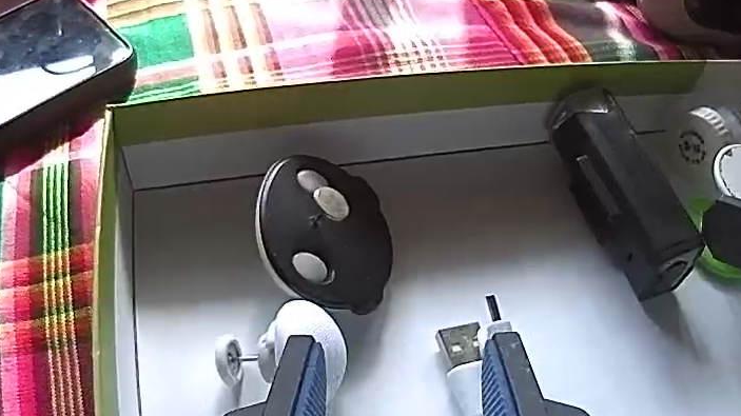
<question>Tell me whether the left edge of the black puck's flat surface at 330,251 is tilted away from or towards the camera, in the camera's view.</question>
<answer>Towards.</answer>
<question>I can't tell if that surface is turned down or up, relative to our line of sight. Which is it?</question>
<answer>Up.</answer>
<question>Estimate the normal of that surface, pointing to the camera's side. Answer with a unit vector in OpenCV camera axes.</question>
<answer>[0.54, -0.45, -0.71]</answer>
